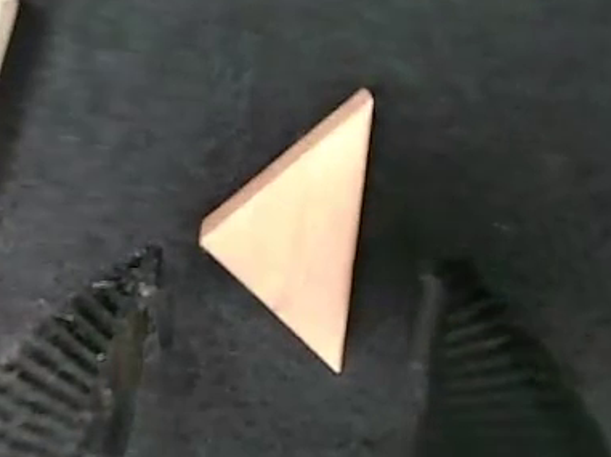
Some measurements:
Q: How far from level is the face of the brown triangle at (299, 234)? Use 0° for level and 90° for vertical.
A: 1°.
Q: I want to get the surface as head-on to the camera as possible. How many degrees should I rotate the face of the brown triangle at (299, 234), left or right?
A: Turn it 6° left.
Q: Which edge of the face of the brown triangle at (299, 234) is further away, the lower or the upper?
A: Lower.
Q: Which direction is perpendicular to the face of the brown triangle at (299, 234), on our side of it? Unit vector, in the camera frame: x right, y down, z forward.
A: x=0.11, y=0.45, z=-0.89
